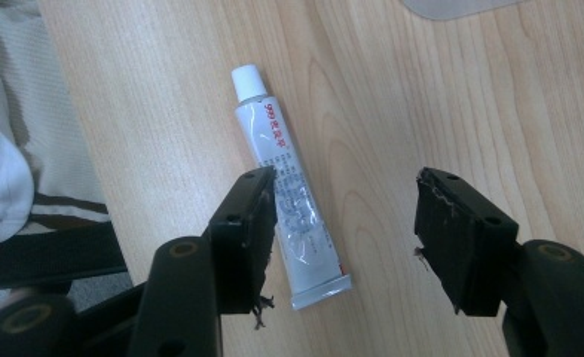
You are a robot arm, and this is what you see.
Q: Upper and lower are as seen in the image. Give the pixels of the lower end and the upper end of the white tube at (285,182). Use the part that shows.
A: (327,297) and (244,66)
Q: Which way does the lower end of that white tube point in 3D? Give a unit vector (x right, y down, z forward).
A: x=0.33, y=0.93, z=0.15
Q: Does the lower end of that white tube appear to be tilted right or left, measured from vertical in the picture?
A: right
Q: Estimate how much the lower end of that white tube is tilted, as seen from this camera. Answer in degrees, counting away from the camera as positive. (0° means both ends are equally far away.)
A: 10
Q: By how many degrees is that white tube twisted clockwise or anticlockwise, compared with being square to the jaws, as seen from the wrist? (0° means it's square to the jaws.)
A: anticlockwise by 19 deg
